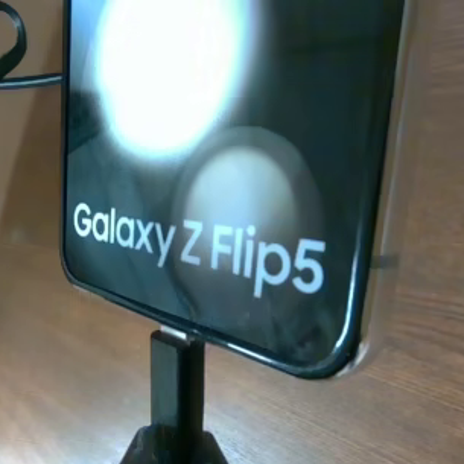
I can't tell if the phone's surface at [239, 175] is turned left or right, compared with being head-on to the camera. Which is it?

Left.

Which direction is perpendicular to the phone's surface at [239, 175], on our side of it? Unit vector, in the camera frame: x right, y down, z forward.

x=-0.60, y=0.00, z=-0.80

